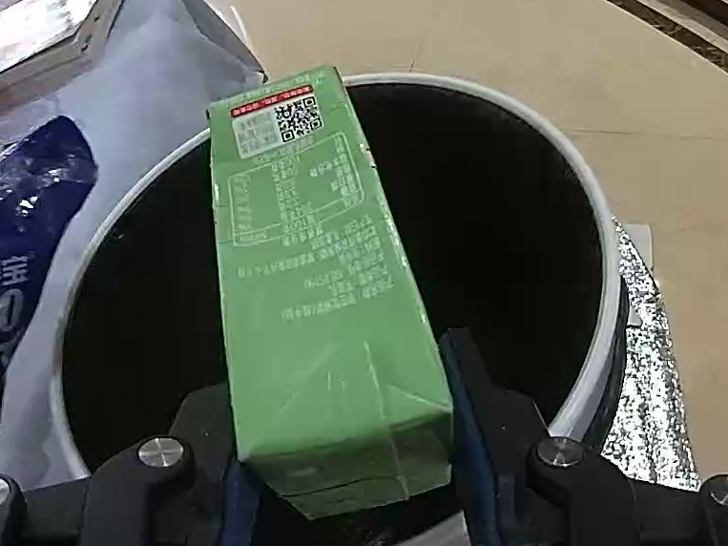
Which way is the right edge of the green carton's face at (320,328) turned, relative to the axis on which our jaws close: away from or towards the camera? Towards
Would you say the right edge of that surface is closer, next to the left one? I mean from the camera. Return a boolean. True
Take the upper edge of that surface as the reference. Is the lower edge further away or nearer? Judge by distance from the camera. Nearer
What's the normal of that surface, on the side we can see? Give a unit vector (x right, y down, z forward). x=-0.15, y=-0.52, z=-0.84
